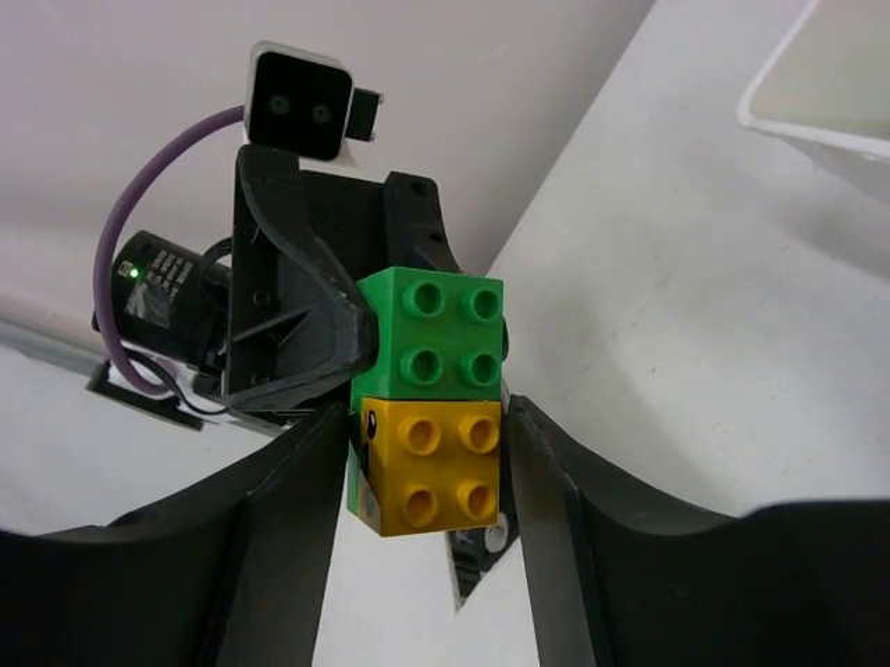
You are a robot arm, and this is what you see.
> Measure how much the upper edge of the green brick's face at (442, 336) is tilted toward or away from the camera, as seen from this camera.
away by 1°
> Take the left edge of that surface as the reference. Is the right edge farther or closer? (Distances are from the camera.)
farther
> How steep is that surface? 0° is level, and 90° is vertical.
89°
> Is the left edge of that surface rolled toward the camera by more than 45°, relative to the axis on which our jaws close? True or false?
false
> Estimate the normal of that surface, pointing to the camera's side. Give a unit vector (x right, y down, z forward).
[0.38, -0.01, -0.93]
